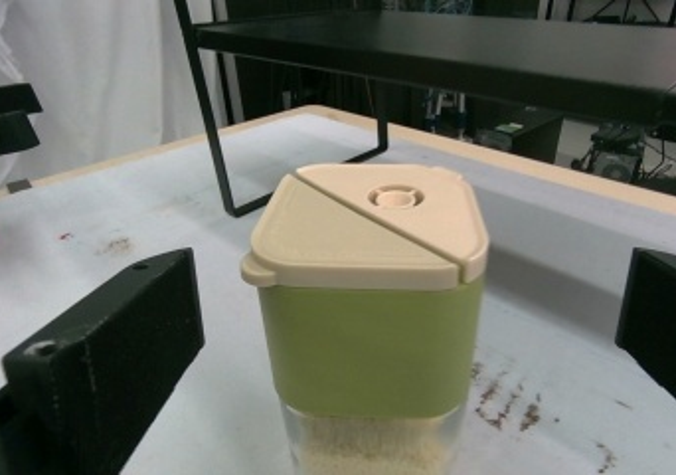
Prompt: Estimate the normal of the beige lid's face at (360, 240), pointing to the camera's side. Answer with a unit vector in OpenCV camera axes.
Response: (-0.04, -0.84, -0.54)

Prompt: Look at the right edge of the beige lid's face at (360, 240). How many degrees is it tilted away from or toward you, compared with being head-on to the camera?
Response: 2 deg toward me.

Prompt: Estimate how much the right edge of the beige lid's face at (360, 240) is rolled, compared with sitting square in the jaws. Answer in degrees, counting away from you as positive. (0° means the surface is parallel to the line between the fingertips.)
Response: -1

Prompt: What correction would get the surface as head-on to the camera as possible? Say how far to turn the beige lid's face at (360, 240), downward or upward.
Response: Turn it 57 deg downward.

